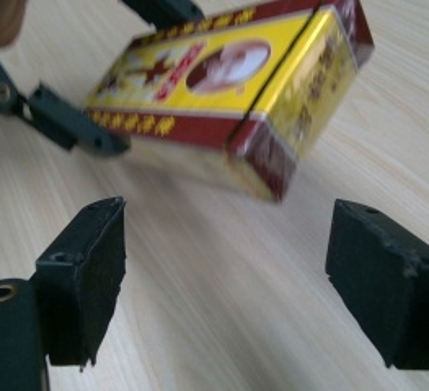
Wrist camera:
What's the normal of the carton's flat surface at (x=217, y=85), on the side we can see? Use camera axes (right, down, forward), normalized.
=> x=-0.54, y=-0.51, z=-0.67
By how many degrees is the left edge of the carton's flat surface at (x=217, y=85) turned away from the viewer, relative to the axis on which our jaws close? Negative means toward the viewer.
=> 36
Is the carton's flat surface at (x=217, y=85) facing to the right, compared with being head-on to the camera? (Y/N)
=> N
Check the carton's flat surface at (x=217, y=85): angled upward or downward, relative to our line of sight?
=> Upward.
